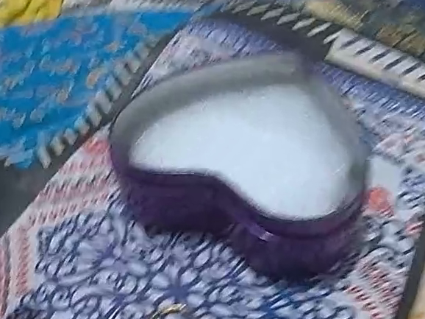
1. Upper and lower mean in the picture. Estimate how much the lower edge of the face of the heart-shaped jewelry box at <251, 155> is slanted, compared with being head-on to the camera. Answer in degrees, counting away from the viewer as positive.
-44
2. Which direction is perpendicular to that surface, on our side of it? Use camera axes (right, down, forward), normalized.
[0.06, -0.68, -0.73]
